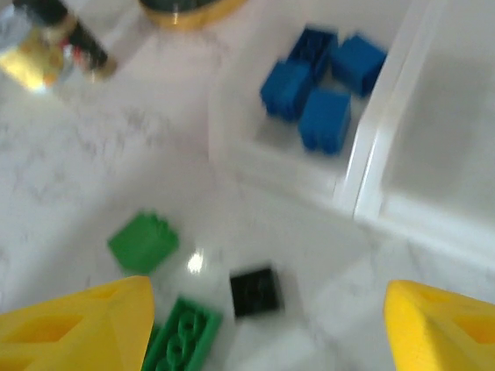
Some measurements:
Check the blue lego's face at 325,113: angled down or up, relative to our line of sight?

Up.

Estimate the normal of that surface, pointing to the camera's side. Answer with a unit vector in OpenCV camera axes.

(-0.31, -0.35, -0.88)

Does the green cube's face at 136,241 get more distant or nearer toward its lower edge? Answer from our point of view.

Nearer.

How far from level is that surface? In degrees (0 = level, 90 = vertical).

1°.

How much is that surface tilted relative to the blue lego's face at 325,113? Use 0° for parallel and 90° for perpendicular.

1°.

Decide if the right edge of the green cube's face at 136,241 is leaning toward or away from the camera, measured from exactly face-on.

Toward the camera.

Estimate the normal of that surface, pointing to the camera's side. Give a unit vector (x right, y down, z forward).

(-0.29, -0.36, -0.89)

